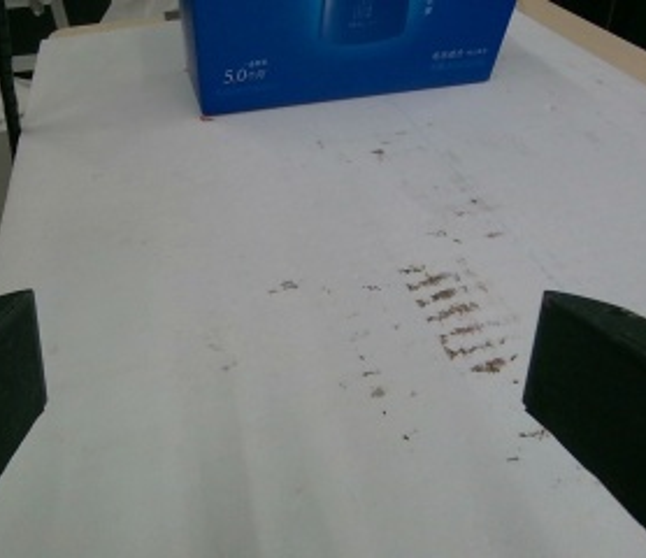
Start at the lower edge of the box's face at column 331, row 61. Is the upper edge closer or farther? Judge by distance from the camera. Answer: closer
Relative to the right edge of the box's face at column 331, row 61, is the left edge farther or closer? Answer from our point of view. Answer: closer
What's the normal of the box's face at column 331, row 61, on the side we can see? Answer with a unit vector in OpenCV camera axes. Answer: (0.30, 0.69, -0.66)
